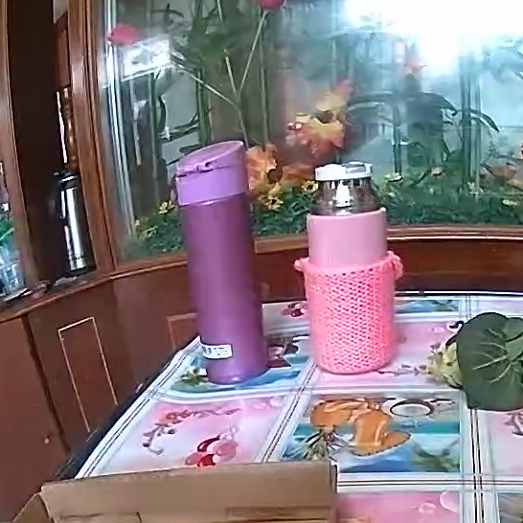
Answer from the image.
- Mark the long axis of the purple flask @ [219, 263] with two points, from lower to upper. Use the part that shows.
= [239, 381] and [206, 145]
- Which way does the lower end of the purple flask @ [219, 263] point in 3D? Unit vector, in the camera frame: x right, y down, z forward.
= (0.14, 0.97, 0.17)
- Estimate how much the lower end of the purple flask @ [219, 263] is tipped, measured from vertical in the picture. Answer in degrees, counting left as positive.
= -8
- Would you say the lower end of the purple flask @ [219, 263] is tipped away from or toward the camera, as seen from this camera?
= away from the camera
